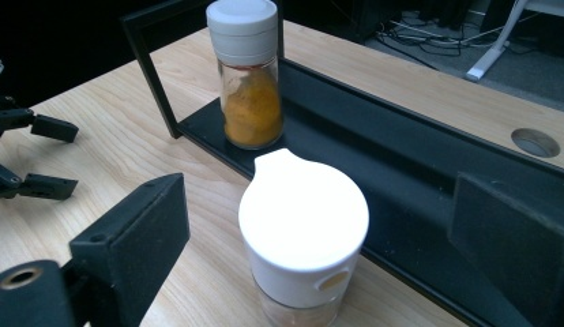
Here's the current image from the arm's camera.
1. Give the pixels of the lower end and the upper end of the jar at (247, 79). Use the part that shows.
(252, 148) and (240, 0)
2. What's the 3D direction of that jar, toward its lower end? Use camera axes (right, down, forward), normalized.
(-0.01, 0.67, 0.74)
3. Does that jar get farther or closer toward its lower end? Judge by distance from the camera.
farther
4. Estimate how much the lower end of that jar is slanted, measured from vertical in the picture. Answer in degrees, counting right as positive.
5
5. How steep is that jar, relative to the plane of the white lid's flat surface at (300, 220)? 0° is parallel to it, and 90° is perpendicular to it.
87 deg
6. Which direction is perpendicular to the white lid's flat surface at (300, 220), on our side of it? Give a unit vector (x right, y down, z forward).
(-0.04, -0.66, -0.75)
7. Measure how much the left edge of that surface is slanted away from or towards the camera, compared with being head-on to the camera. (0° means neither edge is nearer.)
0 deg
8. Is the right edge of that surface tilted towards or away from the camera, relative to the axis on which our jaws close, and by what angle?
towards by 2 deg
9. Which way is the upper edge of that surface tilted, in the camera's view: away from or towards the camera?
away
